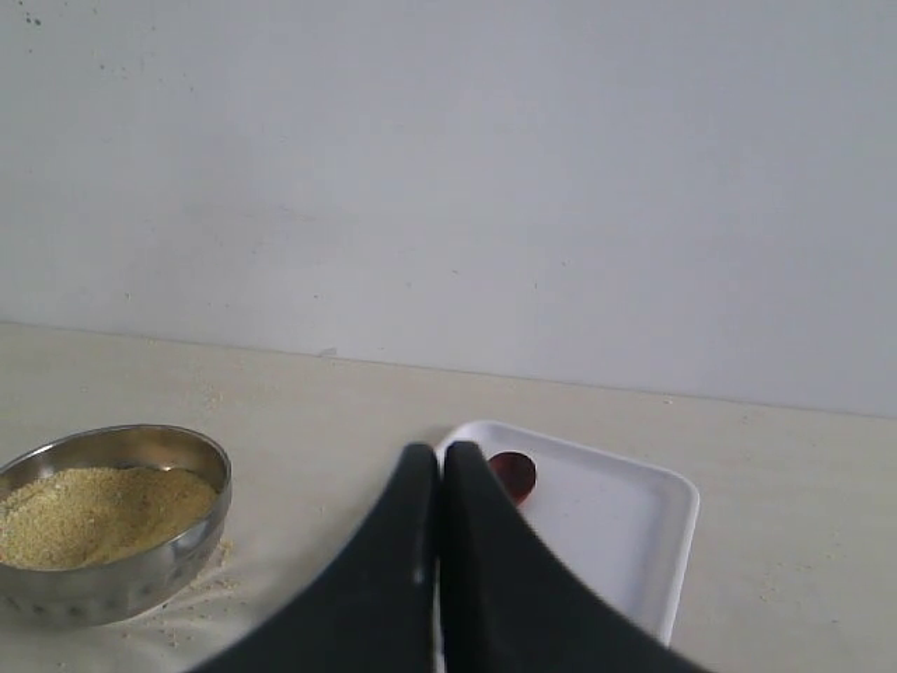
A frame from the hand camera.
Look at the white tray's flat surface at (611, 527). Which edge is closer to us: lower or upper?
The lower edge.
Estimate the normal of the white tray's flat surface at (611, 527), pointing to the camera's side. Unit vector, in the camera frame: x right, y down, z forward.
(0.03, -0.93, -0.37)
